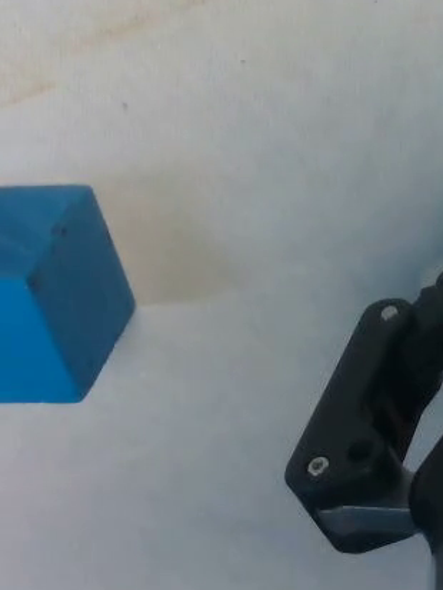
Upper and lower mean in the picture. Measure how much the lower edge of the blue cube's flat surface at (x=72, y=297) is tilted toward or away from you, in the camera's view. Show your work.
Normal (right, down, forward): [0.94, -0.02, -0.34]
Result: 3 degrees toward

